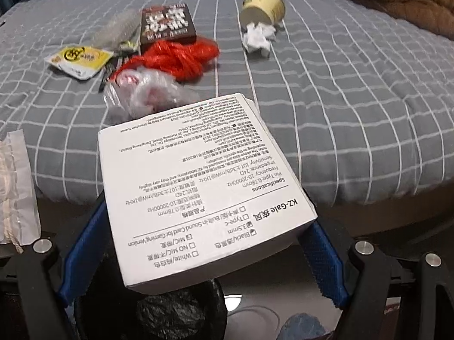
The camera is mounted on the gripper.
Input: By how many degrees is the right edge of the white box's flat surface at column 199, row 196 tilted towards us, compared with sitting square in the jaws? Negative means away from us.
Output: 1
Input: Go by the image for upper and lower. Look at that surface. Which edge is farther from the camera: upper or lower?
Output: Upper
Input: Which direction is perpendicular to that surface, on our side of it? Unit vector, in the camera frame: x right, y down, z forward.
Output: [0.04, -0.51, -0.86]
